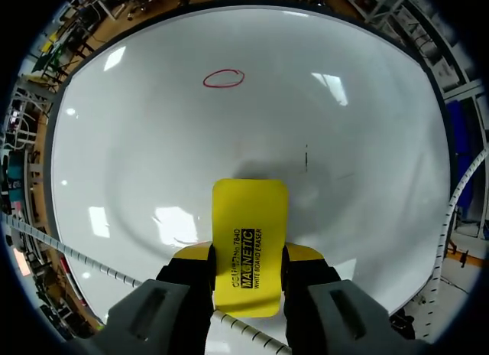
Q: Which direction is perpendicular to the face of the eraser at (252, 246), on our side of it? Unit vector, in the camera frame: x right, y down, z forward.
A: [0.00, -0.16, -0.99]
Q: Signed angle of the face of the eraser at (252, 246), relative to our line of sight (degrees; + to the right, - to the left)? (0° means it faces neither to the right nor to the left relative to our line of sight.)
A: 3
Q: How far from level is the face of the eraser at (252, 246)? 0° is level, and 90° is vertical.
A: 9 deg
